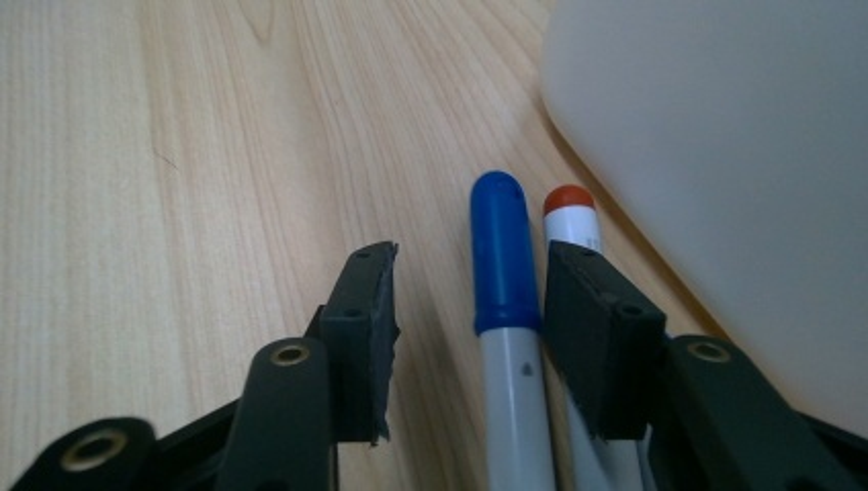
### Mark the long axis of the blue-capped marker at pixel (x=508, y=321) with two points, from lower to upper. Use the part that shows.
(x=521, y=490) and (x=496, y=171)

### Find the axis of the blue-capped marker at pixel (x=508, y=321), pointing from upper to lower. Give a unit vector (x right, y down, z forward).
x=0.01, y=0.91, z=-0.40

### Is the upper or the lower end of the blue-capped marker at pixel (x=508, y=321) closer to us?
lower

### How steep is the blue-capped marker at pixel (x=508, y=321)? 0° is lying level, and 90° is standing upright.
1°

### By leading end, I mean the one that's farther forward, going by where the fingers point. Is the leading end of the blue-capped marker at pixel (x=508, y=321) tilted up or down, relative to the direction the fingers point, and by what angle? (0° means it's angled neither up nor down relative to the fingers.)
49° up

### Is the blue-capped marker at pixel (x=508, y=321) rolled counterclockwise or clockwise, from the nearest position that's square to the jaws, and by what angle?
1° counterclockwise

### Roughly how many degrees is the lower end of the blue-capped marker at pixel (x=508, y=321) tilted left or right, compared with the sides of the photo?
4° right

